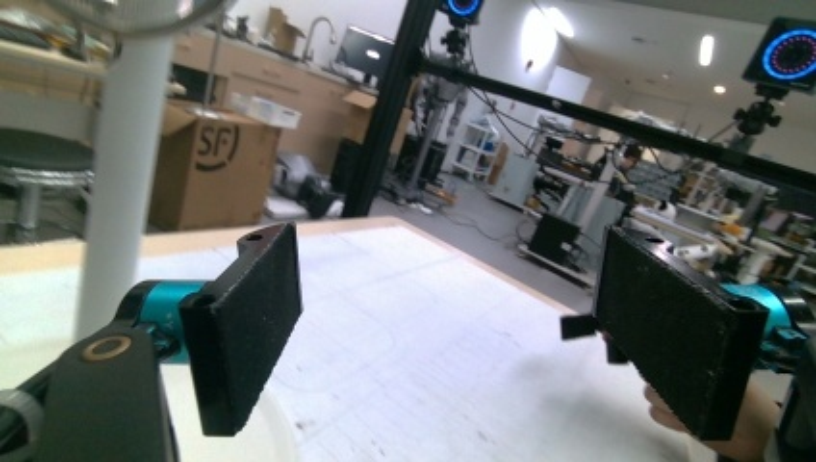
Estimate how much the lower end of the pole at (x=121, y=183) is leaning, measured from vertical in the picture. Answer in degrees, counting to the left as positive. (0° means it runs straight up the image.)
10

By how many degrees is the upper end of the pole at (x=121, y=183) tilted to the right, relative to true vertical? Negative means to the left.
1

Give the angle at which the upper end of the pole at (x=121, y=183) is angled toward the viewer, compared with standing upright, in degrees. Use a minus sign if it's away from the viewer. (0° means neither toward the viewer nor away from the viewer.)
1

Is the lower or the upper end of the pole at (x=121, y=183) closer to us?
The upper end.

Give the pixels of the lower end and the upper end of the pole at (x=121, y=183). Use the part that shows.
(x=95, y=339) and (x=148, y=26)

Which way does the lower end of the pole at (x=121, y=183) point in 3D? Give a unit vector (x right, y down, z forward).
x=-0.35, y=0.89, z=0.29

